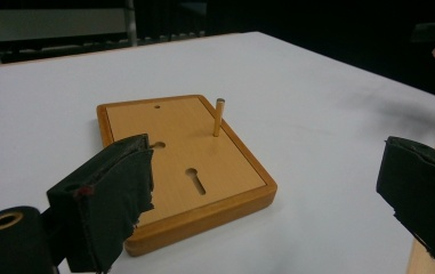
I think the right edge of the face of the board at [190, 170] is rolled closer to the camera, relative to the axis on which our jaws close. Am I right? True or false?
false

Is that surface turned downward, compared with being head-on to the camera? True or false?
false

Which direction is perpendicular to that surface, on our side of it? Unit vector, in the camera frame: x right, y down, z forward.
[0.10, -0.79, -0.60]

